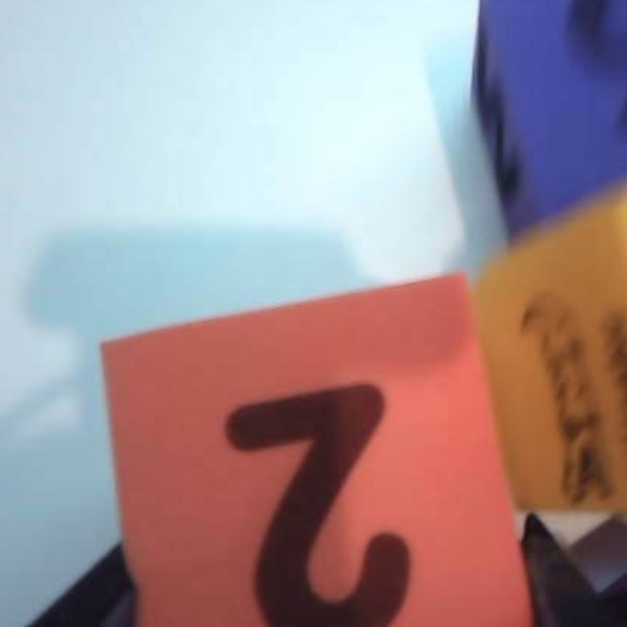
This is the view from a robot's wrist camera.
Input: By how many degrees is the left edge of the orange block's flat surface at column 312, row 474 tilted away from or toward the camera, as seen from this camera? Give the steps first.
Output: Normal (right, down, forward): x=0.01, y=-0.07, z=-1.00
Result: toward the camera by 1 degree
